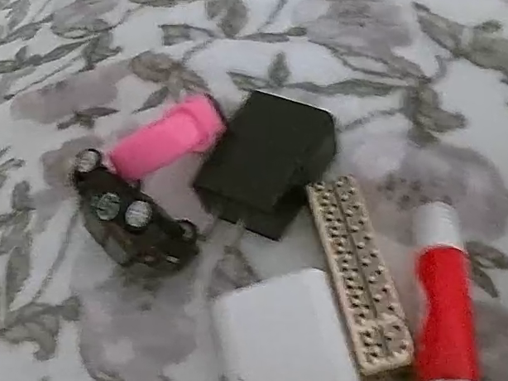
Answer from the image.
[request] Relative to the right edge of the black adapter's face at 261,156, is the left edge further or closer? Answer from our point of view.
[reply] further
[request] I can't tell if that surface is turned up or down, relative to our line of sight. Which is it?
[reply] up
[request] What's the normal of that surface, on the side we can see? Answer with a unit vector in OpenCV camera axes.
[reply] x=-0.22, y=-0.47, z=-0.85
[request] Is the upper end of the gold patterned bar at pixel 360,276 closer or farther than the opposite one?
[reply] farther
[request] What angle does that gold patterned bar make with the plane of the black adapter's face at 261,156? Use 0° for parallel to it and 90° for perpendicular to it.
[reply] 7°
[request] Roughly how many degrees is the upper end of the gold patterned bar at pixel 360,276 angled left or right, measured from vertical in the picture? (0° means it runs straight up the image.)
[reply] 17° left
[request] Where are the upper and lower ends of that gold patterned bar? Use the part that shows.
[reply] 330,180 and 390,373
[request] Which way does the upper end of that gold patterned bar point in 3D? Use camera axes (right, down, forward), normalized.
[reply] x=-0.18, y=-0.77, z=0.61
